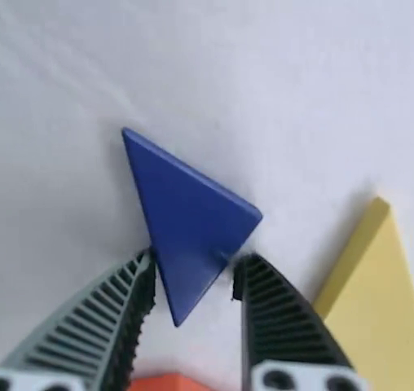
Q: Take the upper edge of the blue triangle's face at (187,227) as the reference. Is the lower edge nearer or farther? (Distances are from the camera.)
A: Farther.
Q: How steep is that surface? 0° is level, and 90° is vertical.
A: 1 deg.
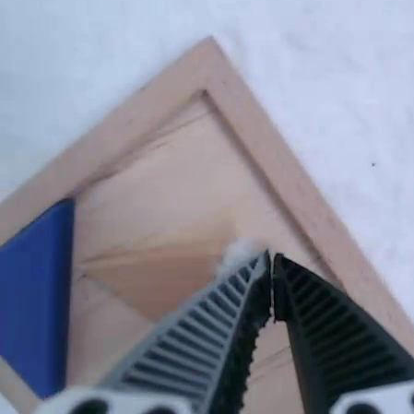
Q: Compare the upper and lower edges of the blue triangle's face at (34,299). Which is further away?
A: The lower edge.
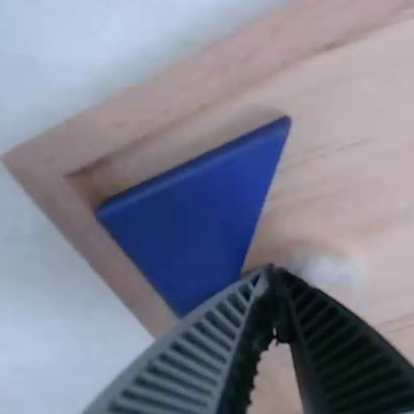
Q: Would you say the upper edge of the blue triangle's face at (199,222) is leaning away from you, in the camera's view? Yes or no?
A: No.
